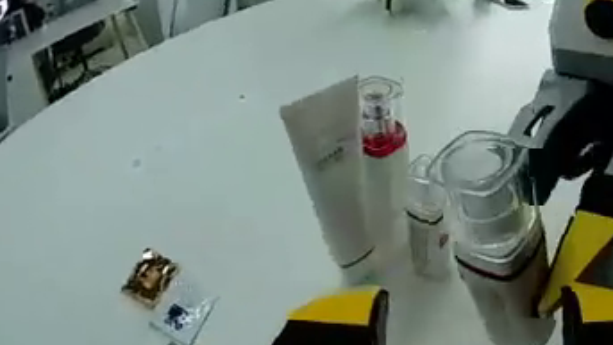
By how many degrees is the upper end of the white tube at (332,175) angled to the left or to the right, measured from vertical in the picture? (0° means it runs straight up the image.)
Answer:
left by 12°
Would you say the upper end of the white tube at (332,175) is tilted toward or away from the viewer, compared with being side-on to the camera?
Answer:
toward
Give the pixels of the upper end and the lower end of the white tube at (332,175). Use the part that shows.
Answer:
(315,83) and (354,266)
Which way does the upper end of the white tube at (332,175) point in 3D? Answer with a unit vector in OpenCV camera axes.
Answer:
(-0.20, -0.81, -0.54)
